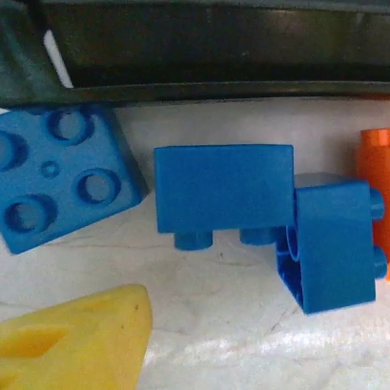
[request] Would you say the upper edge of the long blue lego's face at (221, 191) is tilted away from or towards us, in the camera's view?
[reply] Towards us
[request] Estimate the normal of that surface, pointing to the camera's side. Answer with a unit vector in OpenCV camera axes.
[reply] (-0.01, 0.17, -0.99)
